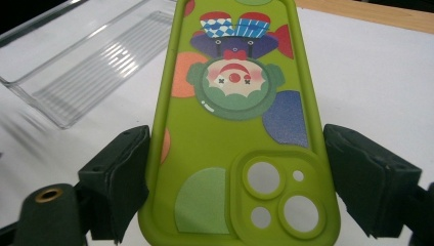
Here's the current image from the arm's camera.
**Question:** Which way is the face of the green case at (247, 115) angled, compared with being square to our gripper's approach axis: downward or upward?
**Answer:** up

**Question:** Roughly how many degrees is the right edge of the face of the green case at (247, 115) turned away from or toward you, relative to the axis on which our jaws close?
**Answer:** 3 deg toward

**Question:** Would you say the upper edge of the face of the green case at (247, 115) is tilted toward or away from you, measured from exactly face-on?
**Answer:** away

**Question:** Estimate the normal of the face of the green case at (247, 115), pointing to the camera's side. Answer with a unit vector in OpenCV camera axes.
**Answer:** x=-0.04, y=-0.43, z=-0.90

